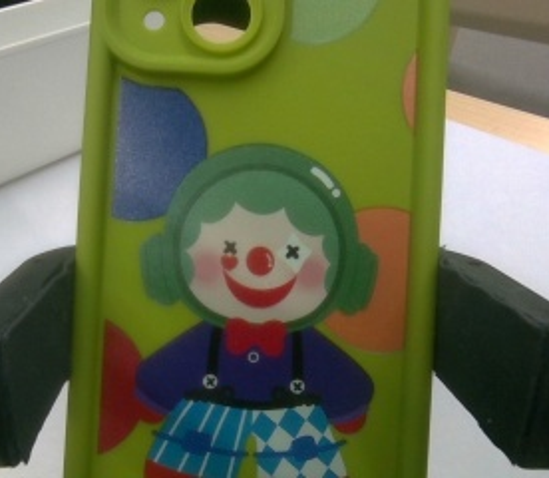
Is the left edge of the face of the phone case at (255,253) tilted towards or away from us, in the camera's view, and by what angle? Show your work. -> Normal (right, down, forward): (0.11, 0.02, -0.99)
Result: 4° towards us
